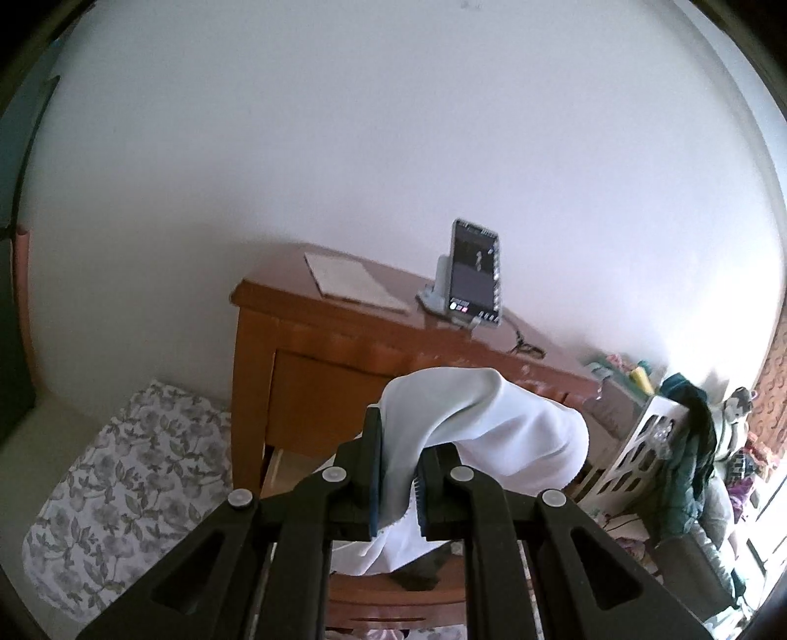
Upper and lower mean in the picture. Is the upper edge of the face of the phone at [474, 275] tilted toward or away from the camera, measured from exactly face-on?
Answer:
away
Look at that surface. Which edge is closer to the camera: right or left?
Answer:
left
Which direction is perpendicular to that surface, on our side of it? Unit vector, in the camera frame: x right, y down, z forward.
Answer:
(0.24, -0.41, -0.88)
